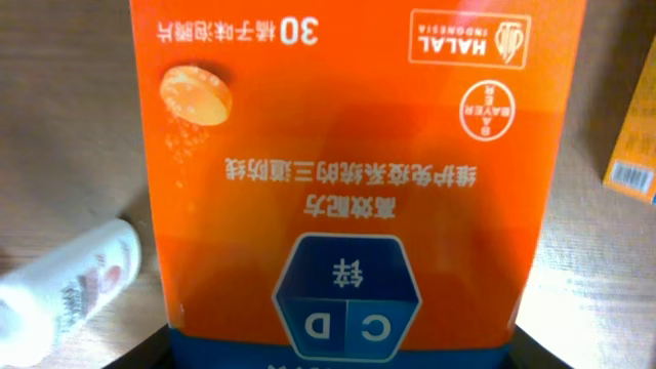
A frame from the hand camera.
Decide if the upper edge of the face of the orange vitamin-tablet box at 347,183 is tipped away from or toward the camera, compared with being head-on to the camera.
Toward
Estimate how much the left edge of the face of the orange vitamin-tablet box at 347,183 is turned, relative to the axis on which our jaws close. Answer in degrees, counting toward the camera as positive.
-1
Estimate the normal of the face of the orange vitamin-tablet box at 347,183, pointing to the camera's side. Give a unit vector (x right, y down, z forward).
x=-0.01, y=0.18, z=-0.98
